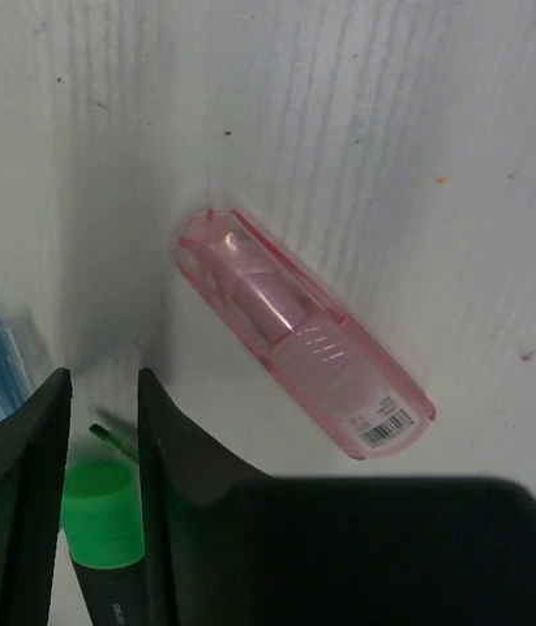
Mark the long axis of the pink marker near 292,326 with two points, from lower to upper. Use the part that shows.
408,445 and 189,221

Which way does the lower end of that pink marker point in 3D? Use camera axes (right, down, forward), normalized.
(0.64, 0.67, 0.37)

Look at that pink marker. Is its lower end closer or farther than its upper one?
farther

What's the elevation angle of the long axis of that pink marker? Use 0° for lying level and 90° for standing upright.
2 degrees

